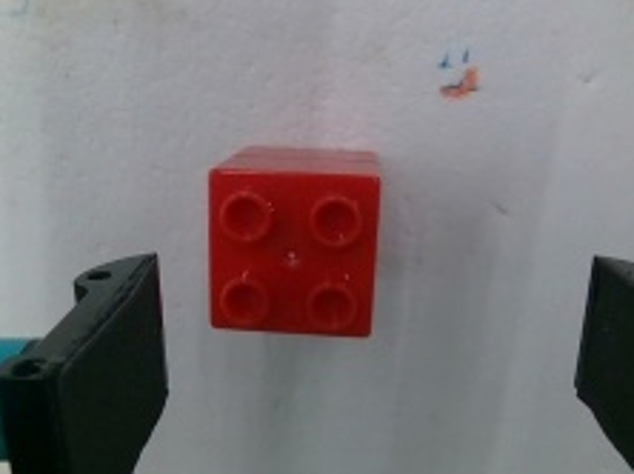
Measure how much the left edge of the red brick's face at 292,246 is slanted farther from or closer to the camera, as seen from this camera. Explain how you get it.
Normal (right, down, forward): (-0.07, 0.21, -0.97)
Result: farther from the camera by 6 degrees

